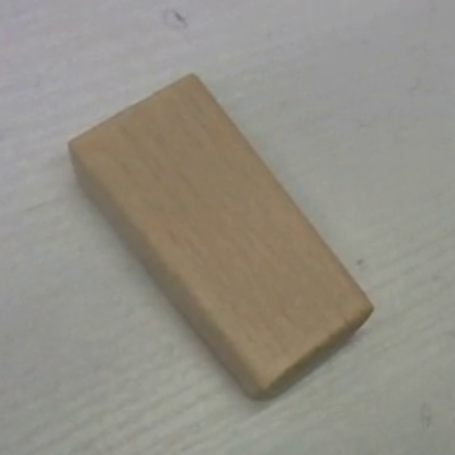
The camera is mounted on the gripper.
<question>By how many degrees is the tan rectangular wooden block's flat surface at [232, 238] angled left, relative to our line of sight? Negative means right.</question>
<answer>-5</answer>
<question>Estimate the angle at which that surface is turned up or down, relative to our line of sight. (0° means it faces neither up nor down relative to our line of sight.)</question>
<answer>Up by 20 degrees</answer>
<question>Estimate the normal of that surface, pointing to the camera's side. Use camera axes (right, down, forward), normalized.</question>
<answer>x=0.07, y=-0.35, z=-0.93</answer>
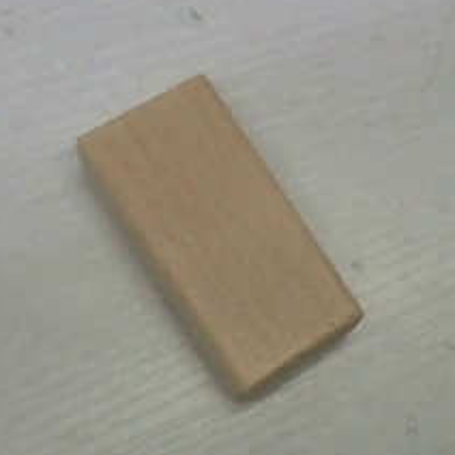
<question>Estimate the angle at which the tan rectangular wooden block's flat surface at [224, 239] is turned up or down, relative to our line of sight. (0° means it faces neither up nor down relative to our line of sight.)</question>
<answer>Up by 19 degrees</answer>
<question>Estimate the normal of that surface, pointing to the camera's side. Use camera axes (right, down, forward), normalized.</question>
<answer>x=0.09, y=-0.33, z=-0.94</answer>
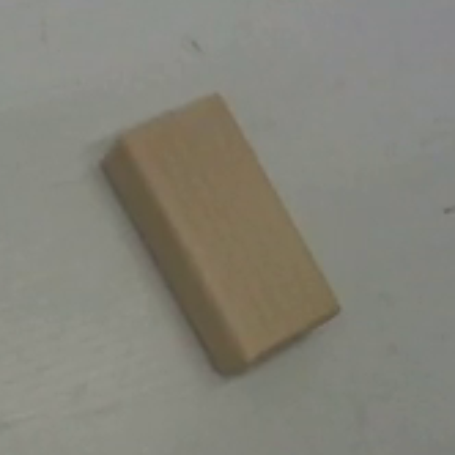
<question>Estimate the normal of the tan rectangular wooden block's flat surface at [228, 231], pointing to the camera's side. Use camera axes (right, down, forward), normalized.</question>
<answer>x=0.40, y=-0.38, z=-0.83</answer>
